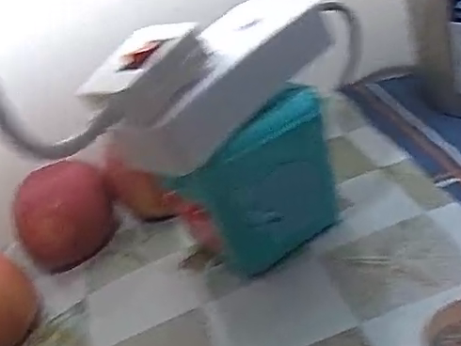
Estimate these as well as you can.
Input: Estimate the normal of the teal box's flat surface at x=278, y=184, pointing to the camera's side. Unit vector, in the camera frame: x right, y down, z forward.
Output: (0.55, 0.30, -0.78)
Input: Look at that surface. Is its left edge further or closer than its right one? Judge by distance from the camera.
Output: Closer.
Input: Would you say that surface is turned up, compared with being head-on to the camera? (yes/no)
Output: No.
